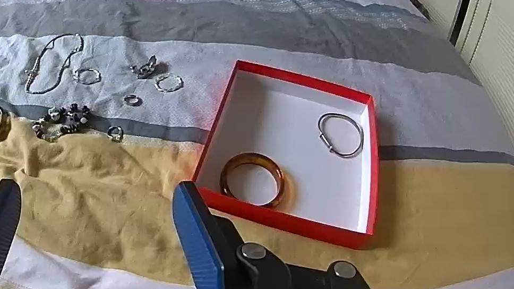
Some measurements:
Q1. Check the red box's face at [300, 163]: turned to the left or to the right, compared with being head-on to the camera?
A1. Right.

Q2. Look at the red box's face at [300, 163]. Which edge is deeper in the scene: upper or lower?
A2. Upper.

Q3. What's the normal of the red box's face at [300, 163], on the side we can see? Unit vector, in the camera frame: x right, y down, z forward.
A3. [0.20, -0.59, -0.78]

